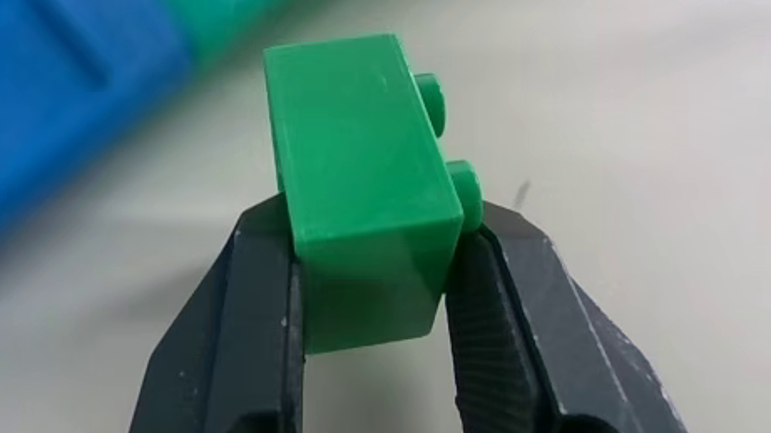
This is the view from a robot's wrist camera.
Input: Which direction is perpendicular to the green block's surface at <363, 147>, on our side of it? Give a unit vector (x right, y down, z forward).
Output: [0.00, -0.59, -0.81]
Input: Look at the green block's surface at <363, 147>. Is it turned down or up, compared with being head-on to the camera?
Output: Up.
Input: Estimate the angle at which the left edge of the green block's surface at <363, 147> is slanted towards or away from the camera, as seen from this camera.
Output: Away by 2 degrees.
